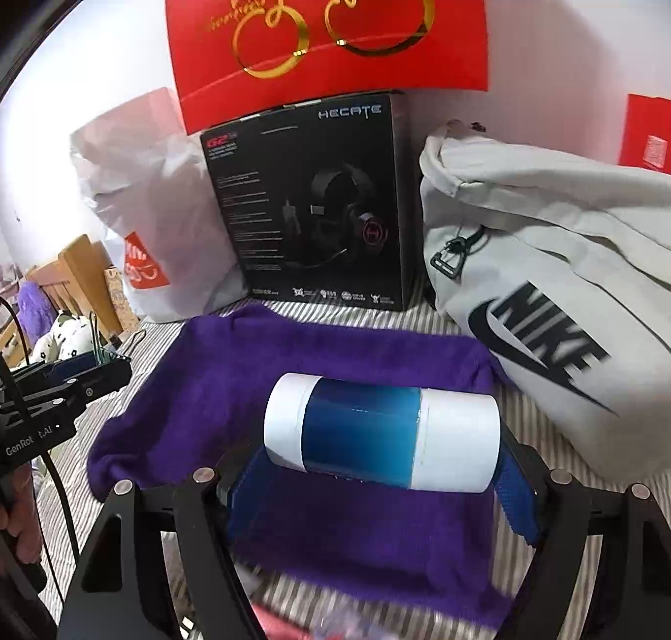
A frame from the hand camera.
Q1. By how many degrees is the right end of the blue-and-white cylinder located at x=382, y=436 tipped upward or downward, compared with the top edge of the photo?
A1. downward by 9°

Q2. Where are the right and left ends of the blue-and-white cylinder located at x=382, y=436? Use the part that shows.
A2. x=502, y=450 and x=265, y=412

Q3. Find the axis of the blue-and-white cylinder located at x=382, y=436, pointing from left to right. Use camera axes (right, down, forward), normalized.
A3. [0.96, 0.13, -0.25]

